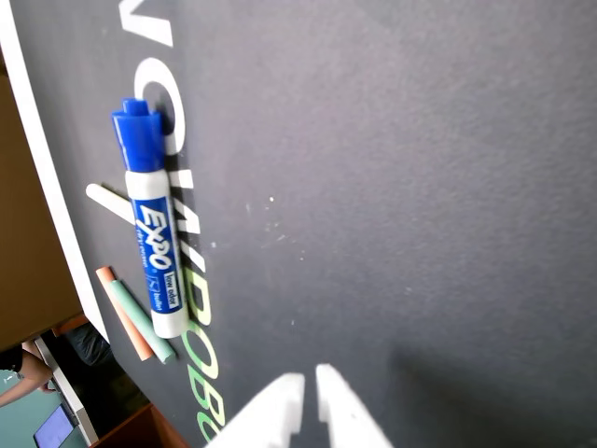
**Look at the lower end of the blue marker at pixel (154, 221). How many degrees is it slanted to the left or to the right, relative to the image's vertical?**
10° right.

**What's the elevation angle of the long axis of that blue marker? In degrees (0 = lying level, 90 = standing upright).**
1°.

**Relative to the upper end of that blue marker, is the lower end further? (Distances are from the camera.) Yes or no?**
Yes.

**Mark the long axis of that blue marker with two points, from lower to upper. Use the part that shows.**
(173, 337) and (133, 99)

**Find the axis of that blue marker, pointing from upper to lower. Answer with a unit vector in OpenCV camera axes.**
(-0.04, 0.91, 0.42)

